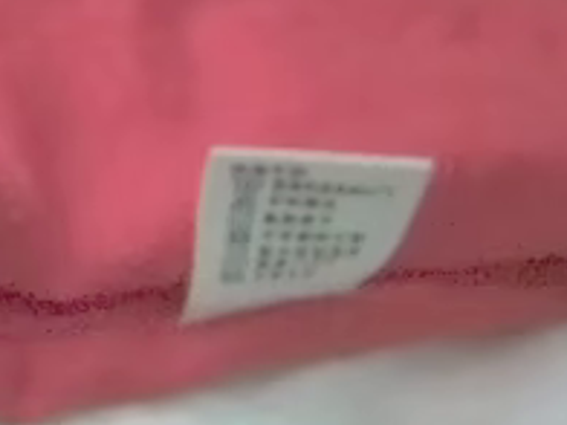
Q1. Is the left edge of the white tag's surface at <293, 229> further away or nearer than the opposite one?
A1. Nearer

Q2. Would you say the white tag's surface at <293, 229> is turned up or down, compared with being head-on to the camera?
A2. Down

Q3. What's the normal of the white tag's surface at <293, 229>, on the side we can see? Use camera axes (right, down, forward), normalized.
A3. x=0.52, y=0.42, z=-0.75

